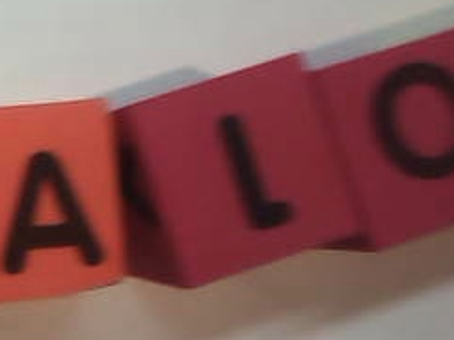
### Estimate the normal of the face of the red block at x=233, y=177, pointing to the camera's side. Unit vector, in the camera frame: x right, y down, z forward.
(0.38, -0.04, -0.92)

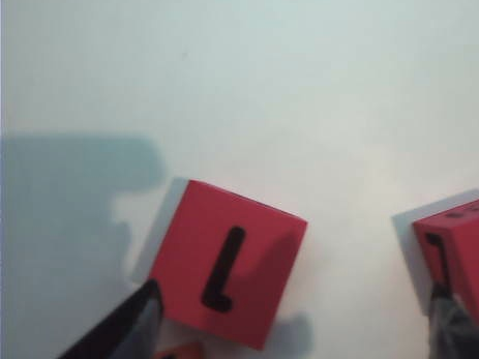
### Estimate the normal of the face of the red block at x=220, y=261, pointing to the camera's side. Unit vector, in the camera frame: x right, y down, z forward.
(-0.04, -0.04, -1.00)

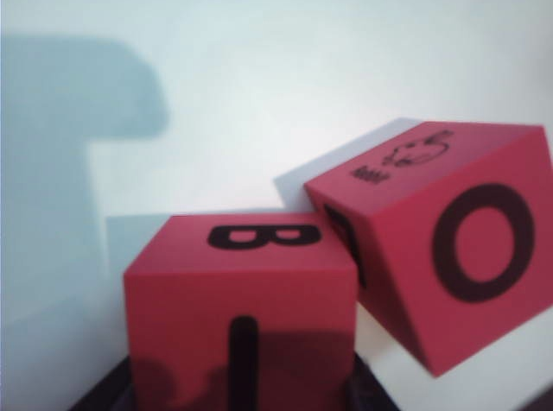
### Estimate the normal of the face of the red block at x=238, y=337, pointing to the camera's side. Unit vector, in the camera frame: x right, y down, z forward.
(0.07, 0.18, -0.98)

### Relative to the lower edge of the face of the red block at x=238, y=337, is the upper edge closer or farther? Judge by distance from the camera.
Closer

